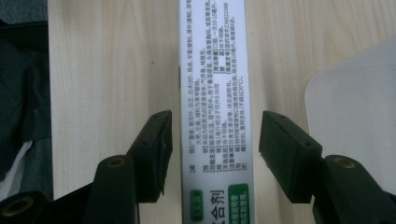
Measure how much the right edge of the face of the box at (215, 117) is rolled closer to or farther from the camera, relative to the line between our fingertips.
3 degrees farther
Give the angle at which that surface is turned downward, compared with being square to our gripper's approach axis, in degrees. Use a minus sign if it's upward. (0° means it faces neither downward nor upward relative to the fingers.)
-21
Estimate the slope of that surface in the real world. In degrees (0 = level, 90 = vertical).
1 degree
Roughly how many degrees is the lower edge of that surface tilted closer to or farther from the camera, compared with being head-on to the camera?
2 degrees closer
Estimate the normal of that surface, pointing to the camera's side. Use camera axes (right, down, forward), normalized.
x=0.05, y=-0.06, z=-1.00
